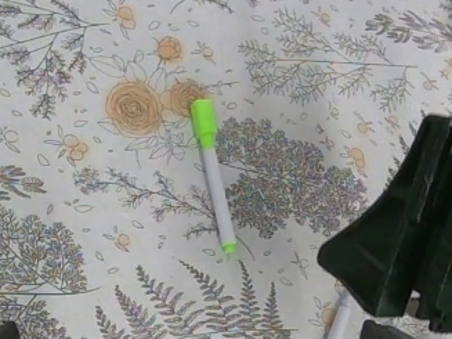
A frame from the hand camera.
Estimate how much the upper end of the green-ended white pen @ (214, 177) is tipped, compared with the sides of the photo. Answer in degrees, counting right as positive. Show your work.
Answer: Ends: upper (199, 99); lower (229, 254)
Result: -11
